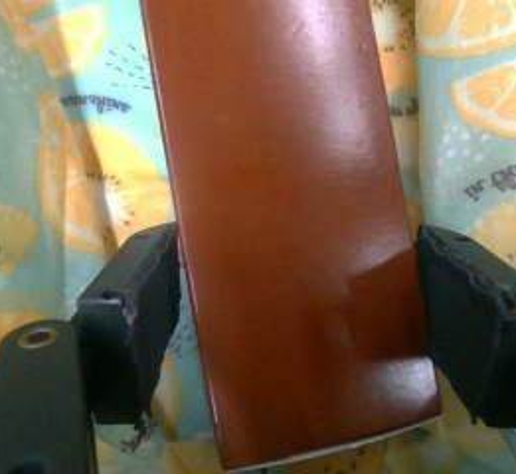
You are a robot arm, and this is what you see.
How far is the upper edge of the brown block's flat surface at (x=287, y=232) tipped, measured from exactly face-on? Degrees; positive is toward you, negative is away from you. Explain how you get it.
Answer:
Normal (right, down, forward): (0.03, -0.04, -1.00)
Result: -3
